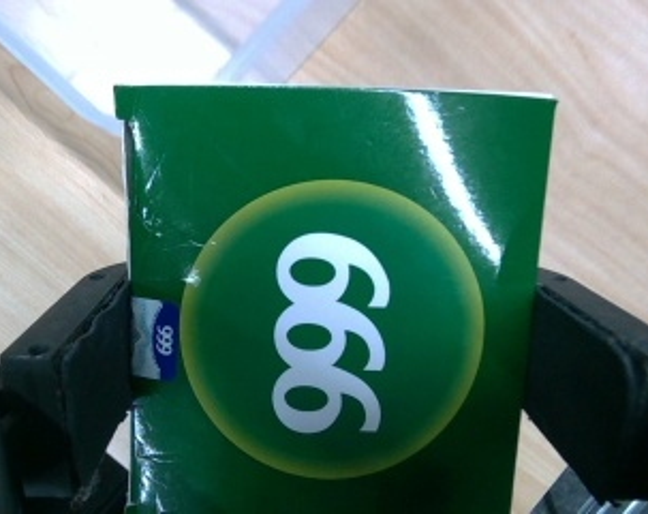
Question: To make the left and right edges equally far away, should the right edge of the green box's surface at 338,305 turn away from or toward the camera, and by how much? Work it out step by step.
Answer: Normal (right, down, forward): (0.06, 0.14, -0.99)
Result: Turn it toward the camera by 5 deg.

